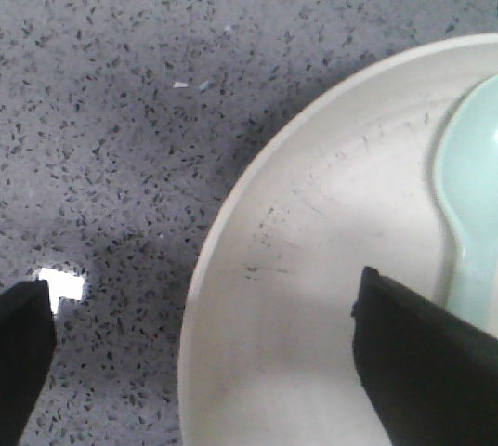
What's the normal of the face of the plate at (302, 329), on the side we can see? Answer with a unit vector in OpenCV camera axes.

[0.13, -0.02, -0.99]

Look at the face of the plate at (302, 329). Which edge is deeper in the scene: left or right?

The right edge

